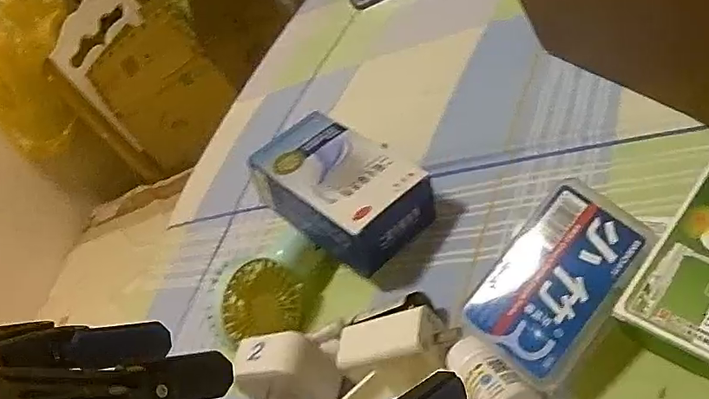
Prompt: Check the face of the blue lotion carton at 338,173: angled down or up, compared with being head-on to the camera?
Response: up

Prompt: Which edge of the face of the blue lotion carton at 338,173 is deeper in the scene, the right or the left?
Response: left

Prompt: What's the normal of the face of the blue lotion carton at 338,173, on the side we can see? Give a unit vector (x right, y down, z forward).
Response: (-0.22, -0.72, -0.66)

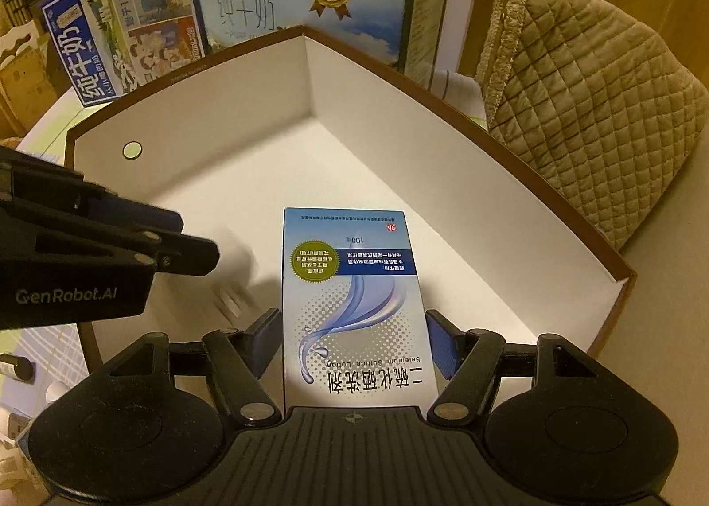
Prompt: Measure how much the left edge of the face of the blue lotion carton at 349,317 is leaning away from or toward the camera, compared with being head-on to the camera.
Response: toward by 7°

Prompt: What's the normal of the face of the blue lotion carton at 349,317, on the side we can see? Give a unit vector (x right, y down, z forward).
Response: (0.13, -0.50, -0.86)

